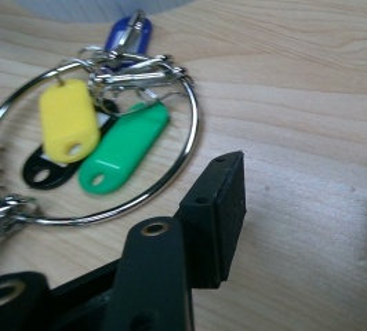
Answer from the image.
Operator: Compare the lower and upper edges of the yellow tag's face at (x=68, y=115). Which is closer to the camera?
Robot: Lower
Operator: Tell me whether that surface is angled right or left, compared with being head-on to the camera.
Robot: Left
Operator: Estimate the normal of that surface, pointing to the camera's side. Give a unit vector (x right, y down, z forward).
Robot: x=-0.33, y=-0.49, z=-0.81
